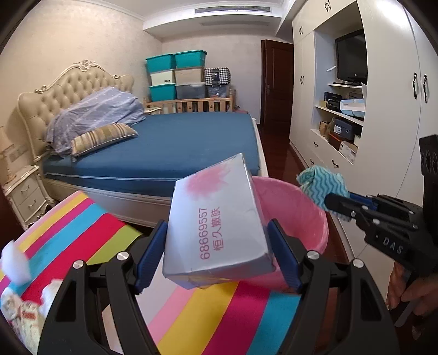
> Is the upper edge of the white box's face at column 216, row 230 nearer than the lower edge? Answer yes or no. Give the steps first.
Normal (right, down, forward): (-0.40, -0.66, -0.64)
Result: no
